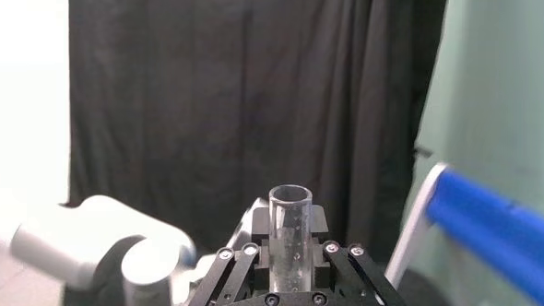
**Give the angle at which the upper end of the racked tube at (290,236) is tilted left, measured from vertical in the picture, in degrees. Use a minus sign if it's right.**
2

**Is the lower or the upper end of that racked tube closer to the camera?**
The upper end

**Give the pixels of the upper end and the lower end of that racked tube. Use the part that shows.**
(288,185) and (292,291)

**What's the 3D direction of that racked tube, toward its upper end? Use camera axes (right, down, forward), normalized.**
x=-0.04, y=-1.00, z=-0.08

